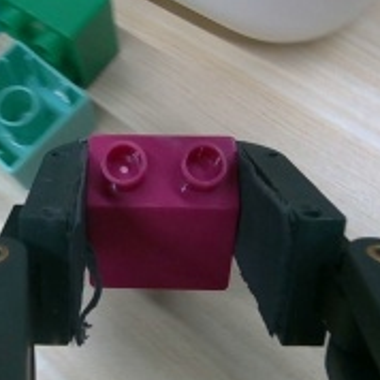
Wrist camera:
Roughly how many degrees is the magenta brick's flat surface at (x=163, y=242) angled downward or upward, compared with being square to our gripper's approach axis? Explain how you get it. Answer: Normal (right, down, forward): [0.07, 0.58, -0.81]
Fingers: [-0.15, -0.39, 0.91]
Result: 12° down
